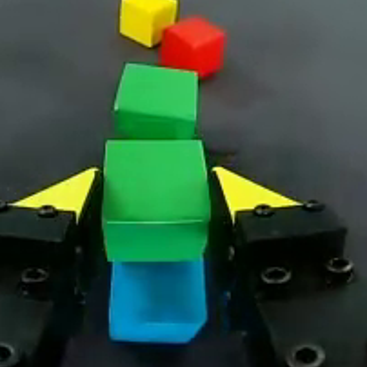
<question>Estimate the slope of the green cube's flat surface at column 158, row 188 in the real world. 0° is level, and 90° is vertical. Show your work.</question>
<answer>Normal (right, down, forward): [0.06, -0.66, -0.75]
Up: [0.12, -0.61, -0.78]
Result: 5°</answer>
